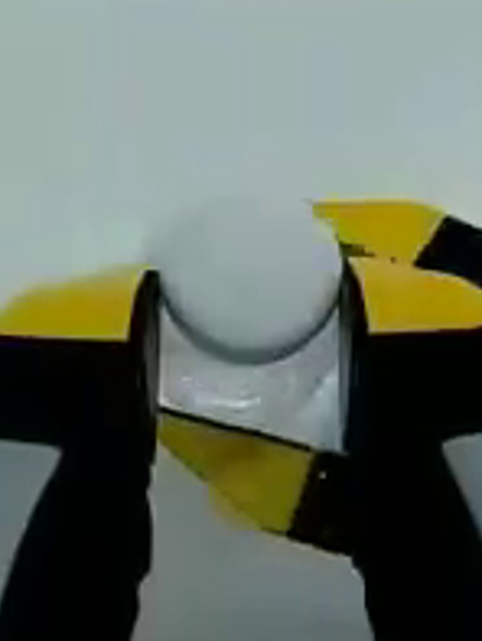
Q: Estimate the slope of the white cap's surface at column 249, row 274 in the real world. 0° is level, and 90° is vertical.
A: 18°
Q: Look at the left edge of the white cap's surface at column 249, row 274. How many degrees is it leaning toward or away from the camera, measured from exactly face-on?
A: away by 3°
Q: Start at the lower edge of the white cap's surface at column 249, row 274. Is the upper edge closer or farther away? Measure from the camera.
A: farther away
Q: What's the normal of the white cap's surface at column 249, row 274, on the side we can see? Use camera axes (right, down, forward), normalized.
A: (-0.07, -0.17, -0.98)
